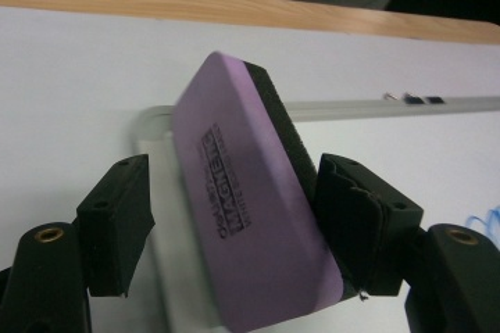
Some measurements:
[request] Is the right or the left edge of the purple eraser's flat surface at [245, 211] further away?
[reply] Left.
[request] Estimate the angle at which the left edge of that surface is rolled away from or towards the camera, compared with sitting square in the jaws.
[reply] Away by 52°.
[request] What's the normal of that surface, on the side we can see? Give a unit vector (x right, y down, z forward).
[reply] [-0.69, -0.06, -0.72]
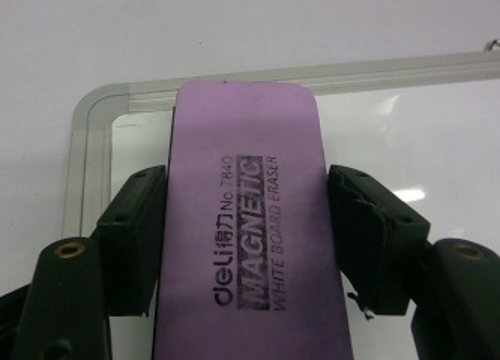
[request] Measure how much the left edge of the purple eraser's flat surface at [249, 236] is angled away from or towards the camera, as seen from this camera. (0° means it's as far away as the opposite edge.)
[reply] Towards by 8°.
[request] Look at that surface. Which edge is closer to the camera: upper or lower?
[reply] Lower.
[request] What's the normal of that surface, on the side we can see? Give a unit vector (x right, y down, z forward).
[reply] [0.13, -0.42, -0.90]
